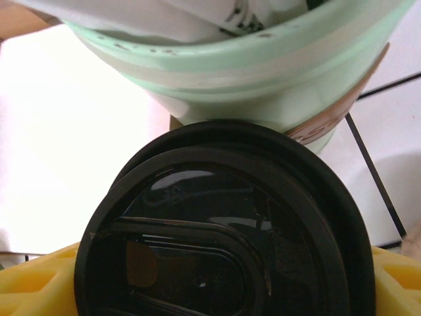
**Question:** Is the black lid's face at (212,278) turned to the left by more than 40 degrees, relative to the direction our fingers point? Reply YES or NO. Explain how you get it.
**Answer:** Normal (right, down, forward): (-0.27, -0.11, -0.95)
Fingers: (0.00, -0.44, 0.90)
Result: NO

